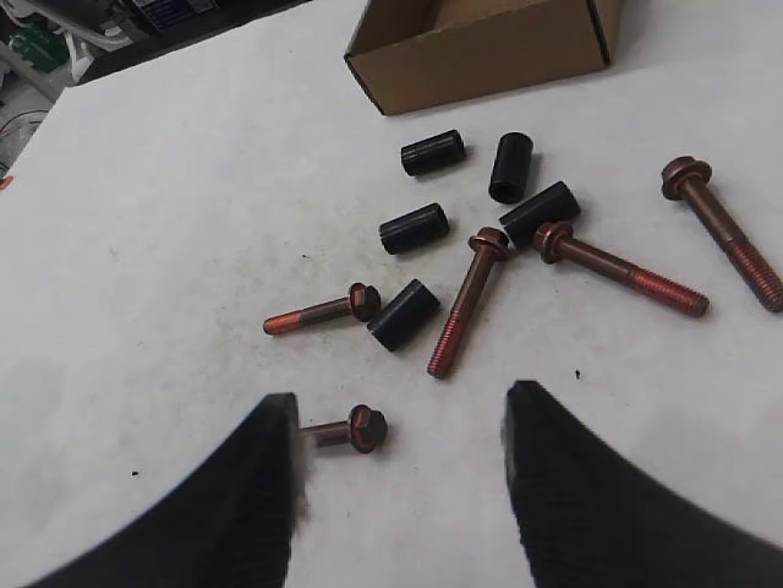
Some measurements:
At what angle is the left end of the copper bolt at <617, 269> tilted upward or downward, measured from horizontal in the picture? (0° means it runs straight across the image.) 24° up.
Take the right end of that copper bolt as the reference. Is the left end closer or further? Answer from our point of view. Further.
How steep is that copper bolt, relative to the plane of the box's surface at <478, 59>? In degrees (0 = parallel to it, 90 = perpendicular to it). 31°.
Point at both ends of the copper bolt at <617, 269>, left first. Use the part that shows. <536, 233> and <706, 309>
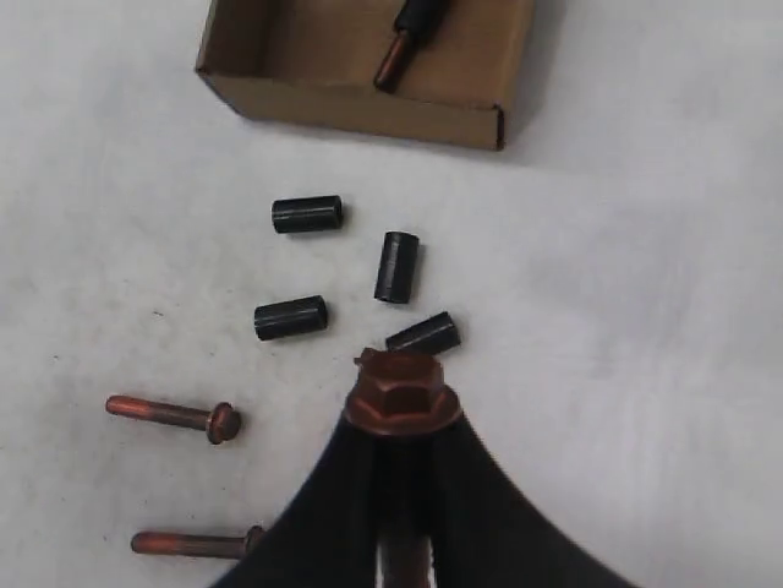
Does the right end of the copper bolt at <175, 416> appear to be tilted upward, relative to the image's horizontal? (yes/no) No.
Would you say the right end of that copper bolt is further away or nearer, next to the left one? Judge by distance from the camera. Nearer.
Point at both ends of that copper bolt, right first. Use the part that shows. <240, 427> and <105, 403>
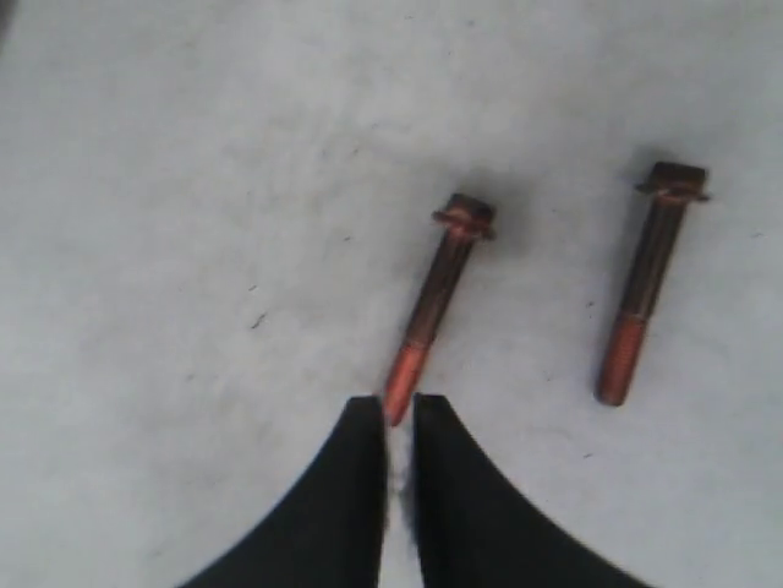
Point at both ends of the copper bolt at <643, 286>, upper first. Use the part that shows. <681, 164> and <606, 404>
